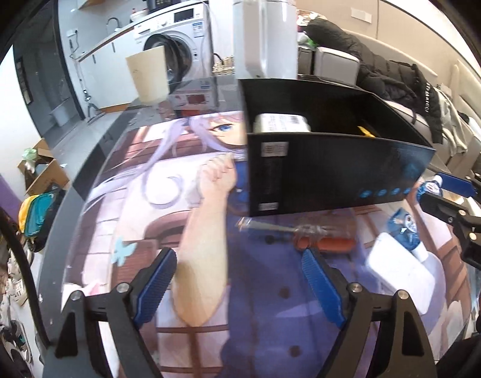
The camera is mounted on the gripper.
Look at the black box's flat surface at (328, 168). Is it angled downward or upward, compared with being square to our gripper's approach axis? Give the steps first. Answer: Normal (right, down, forward): x=0.06, y=0.74, z=-0.67
Fingers: x=-0.02, y=-0.21, z=0.98
Result: down
